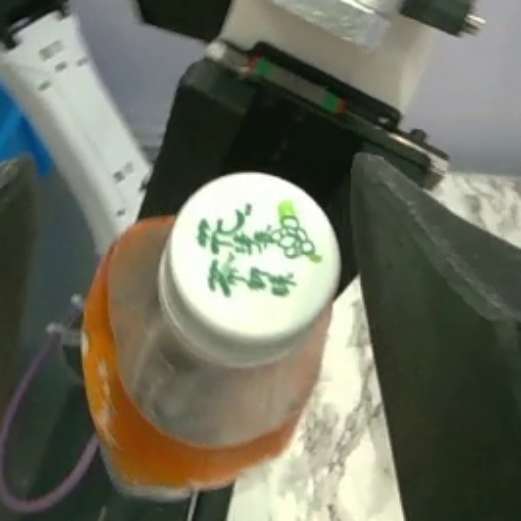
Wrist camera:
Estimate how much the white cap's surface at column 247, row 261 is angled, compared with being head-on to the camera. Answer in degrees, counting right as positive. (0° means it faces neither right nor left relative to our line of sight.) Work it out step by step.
Normal (right, down, forward): x=0.15, y=-0.35, z=-0.92
Result: 8
